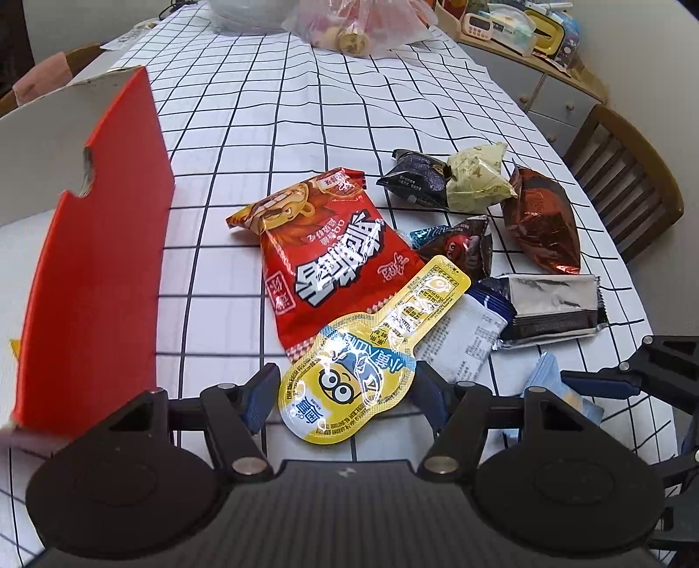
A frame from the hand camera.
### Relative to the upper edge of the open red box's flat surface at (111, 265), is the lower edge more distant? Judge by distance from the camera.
nope

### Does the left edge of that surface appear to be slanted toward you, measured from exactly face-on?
yep

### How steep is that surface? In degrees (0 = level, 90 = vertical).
90 deg

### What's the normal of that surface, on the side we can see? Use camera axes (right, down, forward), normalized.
(0.97, -0.11, 0.23)

